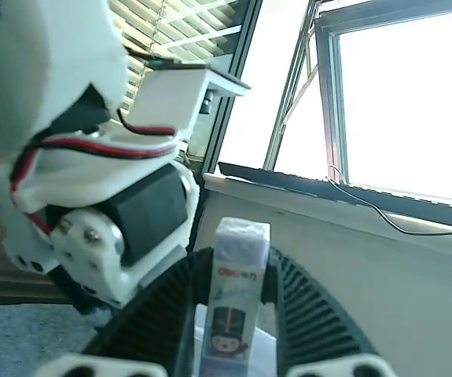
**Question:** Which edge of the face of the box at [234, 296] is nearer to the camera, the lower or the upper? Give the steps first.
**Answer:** Normal (right, down, forward): (-0.12, 0.16, -0.98)
Result: Upper

